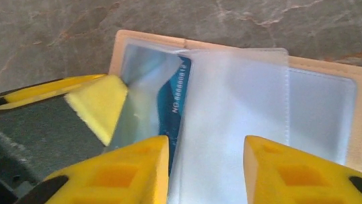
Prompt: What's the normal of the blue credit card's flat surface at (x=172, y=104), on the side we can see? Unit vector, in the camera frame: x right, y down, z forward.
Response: (-0.62, 0.07, -0.78)

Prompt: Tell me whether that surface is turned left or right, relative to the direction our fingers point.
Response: Left.

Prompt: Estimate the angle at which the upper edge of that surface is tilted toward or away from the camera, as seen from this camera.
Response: Toward by 5 degrees.

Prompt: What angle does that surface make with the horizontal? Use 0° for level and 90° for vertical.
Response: 5 degrees.

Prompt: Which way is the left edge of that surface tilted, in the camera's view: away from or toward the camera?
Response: Away.

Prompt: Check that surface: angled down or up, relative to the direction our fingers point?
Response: Up.

